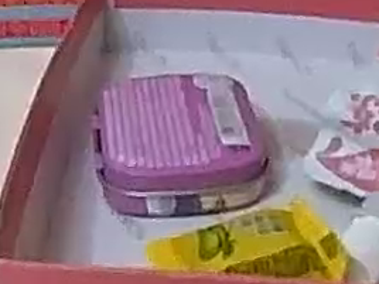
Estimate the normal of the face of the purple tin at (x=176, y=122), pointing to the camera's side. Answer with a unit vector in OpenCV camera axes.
(-0.02, -0.83, -0.56)
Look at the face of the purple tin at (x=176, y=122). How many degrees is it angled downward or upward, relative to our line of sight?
up by 57 deg
